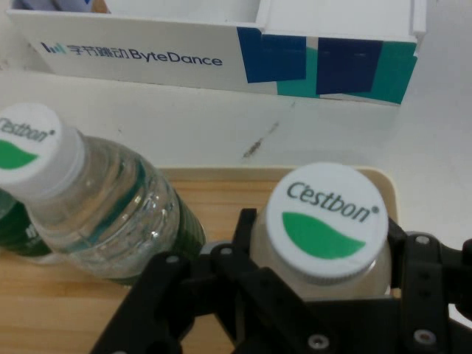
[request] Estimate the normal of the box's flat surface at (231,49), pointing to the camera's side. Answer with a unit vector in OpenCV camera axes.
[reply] (-0.18, 0.92, -0.36)
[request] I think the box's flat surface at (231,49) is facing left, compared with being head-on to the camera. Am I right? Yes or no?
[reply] yes
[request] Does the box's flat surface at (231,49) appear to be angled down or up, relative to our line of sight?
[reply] down
